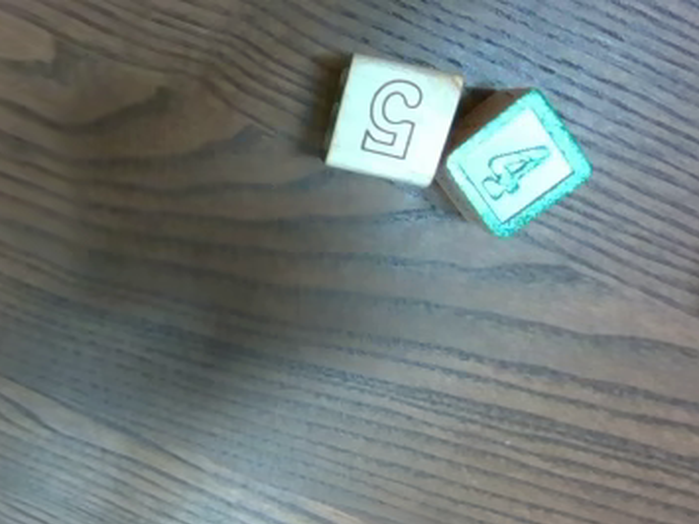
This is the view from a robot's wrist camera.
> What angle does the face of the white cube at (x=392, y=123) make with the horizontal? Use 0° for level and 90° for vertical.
3 deg
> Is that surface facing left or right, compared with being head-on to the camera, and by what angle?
Right by 8 deg
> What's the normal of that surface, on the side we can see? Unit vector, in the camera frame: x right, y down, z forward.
(0.09, 0.26, -0.96)
